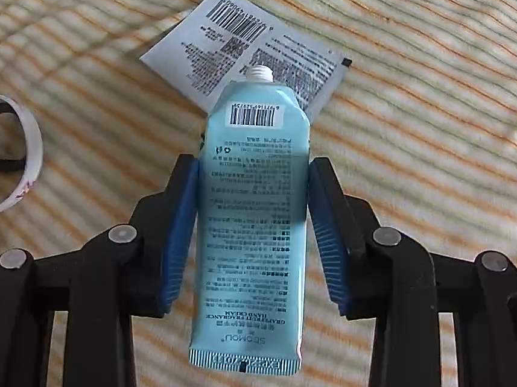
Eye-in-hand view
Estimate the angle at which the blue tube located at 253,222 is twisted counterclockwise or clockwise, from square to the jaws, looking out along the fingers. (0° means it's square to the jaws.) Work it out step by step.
Ends: upper 258,64; lower 247,376
Axis, lower to upper (right, down, forward): [0.03, -1.00, 0.08]
Fingers: [-0.03, -0.56, 0.83]
Result: 3 deg clockwise.
